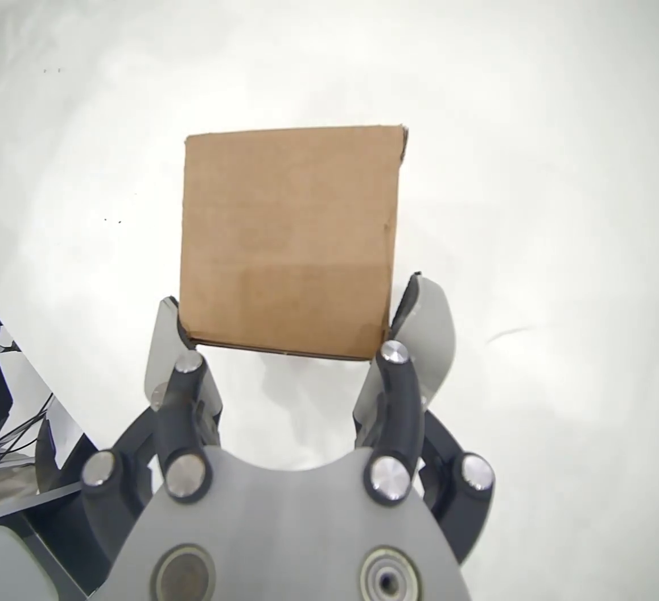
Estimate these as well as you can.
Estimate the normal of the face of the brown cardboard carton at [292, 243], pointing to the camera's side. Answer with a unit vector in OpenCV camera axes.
[-0.05, 0.09, -0.99]

